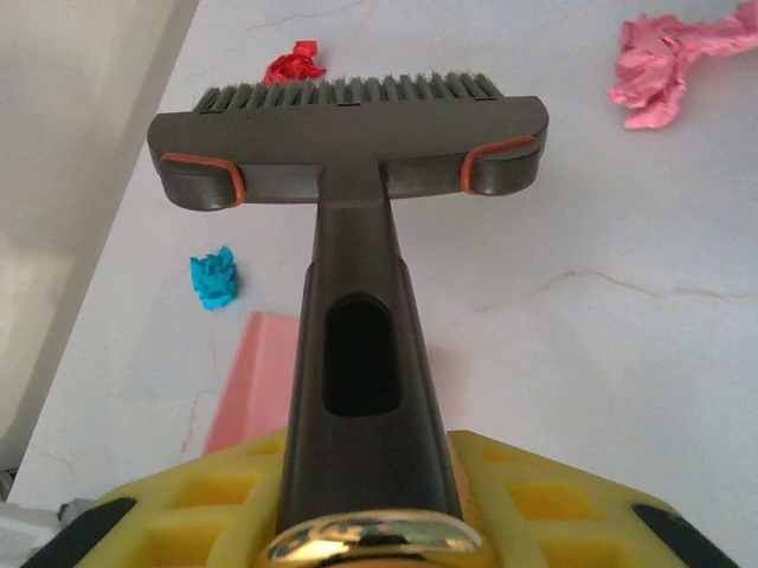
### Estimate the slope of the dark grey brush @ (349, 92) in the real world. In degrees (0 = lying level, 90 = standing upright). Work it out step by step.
Ends: right (503, 85); left (193, 100)
Axis, left to right (right, down, forward): (1.00, -0.03, -0.02)
Up: (-0.49, -0.17, -0.85)
Result: 28°

